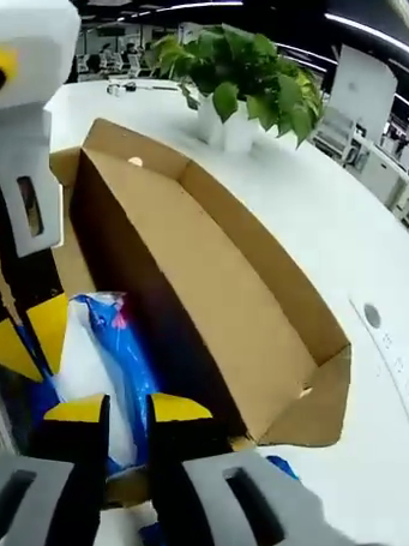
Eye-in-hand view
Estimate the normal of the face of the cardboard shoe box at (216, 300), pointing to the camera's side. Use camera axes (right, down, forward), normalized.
(0.62, -0.68, -0.39)
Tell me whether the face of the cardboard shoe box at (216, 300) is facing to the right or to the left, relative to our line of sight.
Right
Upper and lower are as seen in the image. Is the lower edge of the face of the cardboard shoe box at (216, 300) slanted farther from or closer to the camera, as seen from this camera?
Closer
